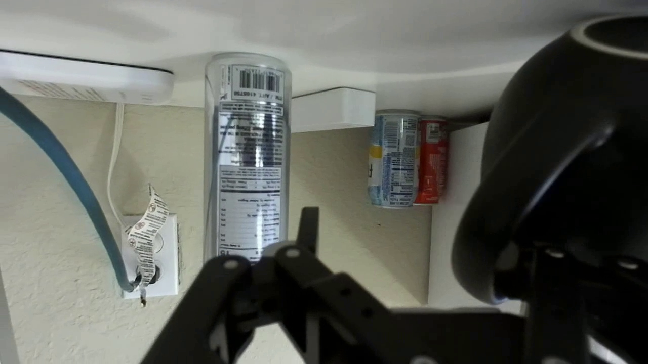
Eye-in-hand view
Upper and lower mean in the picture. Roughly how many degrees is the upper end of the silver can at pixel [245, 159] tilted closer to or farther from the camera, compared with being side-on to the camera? 0 deg
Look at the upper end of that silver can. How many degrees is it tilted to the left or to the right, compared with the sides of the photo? Right by 1 deg
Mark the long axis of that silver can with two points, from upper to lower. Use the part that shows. [247, 53] and [243, 261]
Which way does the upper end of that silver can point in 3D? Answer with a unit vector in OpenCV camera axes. [0.03, -1.00, -0.05]
